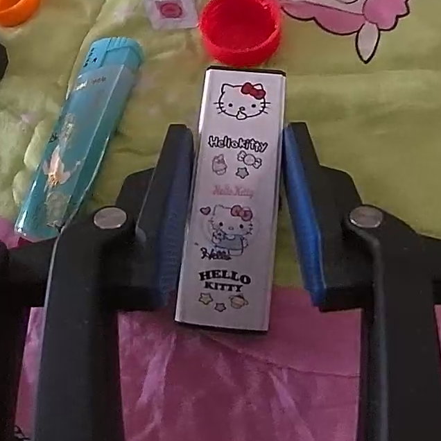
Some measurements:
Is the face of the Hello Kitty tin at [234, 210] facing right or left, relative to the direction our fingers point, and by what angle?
Right by 2 degrees.
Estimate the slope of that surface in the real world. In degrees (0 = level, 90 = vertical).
14 degrees.
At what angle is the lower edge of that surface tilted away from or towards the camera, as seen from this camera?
Towards by 4 degrees.
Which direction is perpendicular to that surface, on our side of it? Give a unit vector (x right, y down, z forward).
[-0.02, -0.05, -1.00]
